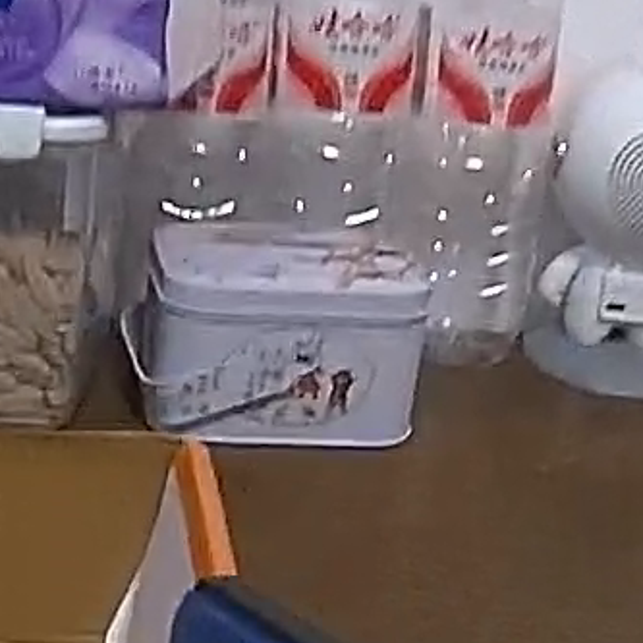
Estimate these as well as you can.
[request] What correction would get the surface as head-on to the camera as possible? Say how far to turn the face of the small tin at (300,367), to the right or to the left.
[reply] turn it 14° left
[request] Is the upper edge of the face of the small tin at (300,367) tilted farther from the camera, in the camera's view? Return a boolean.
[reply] false
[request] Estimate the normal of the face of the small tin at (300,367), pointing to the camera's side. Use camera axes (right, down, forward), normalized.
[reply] [0.25, 0.29, -0.93]
